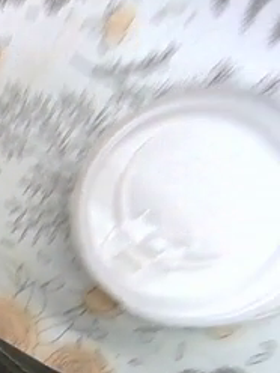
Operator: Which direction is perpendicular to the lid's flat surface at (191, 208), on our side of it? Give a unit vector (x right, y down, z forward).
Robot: x=0.26, y=-0.03, z=-0.96
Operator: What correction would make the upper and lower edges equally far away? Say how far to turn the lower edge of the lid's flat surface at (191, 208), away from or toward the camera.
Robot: 0 degrees
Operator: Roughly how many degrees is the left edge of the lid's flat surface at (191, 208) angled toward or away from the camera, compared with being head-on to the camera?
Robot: 19 degrees toward
